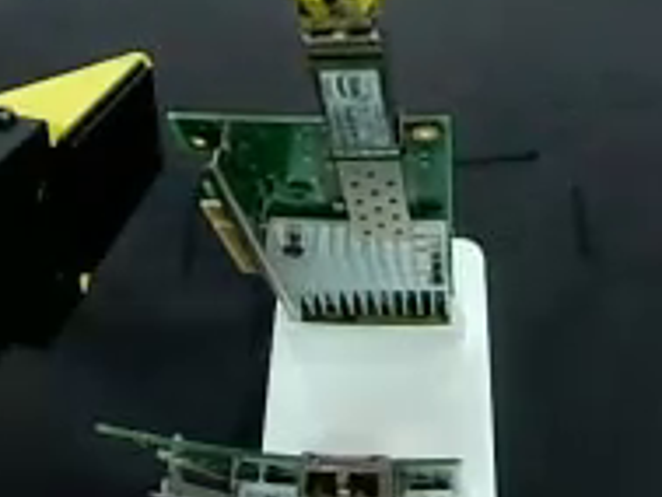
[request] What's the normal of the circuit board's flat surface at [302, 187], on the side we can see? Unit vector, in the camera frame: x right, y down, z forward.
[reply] x=-0.09, y=0.90, z=-0.44
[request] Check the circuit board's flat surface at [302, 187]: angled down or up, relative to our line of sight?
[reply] down
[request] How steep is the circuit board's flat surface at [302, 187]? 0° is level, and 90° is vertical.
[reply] 87°
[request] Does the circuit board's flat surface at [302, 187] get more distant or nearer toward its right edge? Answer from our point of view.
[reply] nearer
